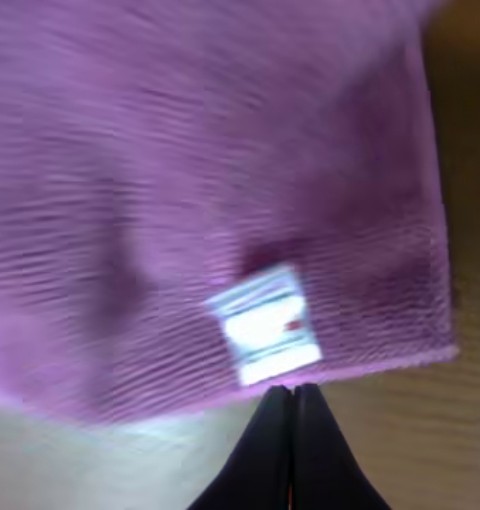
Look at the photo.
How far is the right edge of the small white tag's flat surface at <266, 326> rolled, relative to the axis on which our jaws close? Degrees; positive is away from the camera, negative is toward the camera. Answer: -3
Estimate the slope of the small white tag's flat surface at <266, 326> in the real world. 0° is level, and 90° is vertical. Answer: 6°
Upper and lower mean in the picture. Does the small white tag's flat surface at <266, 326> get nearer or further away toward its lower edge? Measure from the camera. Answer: further away
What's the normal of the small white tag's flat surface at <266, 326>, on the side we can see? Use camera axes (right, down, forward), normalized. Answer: (-0.16, 0.21, -0.97)
